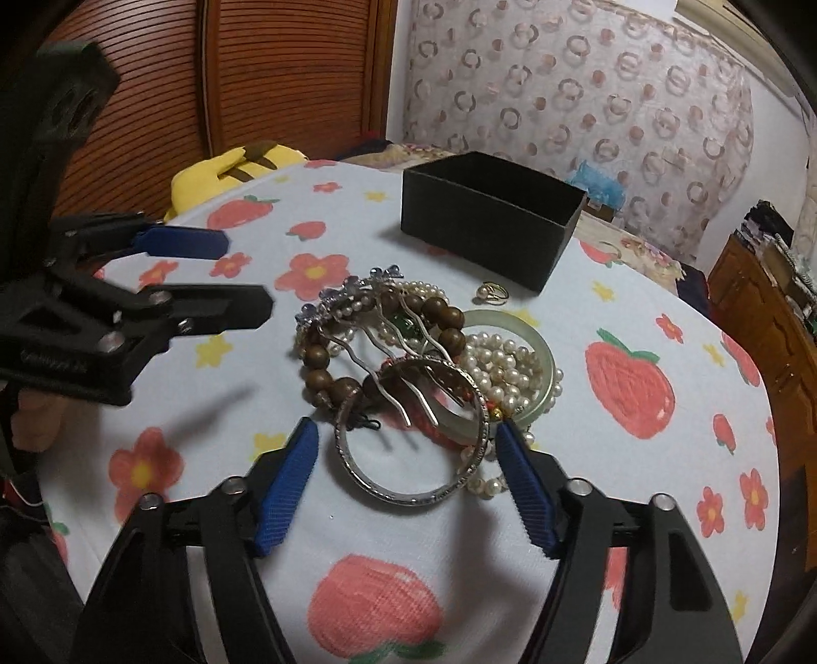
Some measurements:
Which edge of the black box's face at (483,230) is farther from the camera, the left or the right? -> left
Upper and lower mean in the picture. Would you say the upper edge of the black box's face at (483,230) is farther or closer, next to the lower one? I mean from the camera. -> closer
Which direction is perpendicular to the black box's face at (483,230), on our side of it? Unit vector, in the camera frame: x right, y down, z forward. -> [-0.58, 0.57, -0.58]
